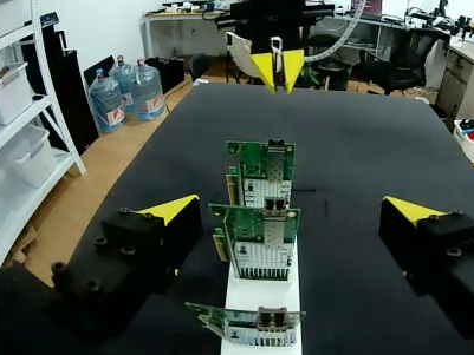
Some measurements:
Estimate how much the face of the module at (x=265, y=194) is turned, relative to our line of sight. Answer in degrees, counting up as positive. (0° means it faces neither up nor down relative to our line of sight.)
-44

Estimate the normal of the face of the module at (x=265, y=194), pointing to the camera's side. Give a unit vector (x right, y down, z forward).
[-0.14, 0.65, -0.75]

